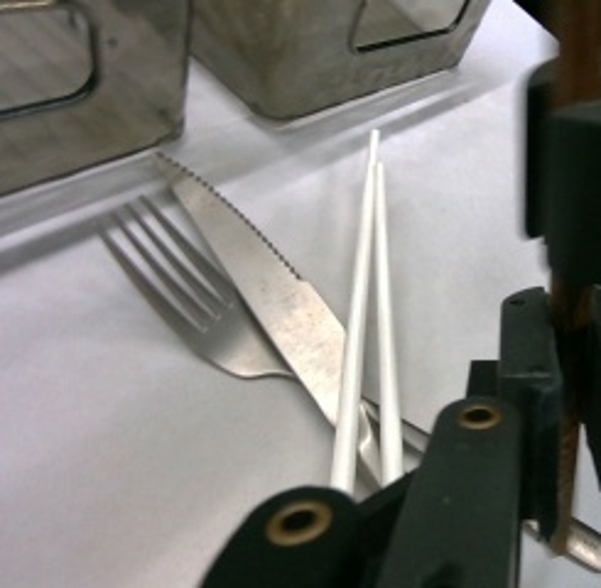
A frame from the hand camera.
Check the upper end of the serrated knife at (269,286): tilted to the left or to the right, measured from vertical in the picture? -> To the left.
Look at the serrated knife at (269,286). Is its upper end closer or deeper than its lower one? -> Deeper.
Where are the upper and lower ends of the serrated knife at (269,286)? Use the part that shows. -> (167,151) and (359,404)
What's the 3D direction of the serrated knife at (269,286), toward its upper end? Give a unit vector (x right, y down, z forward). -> x=-0.54, y=-0.75, z=0.39
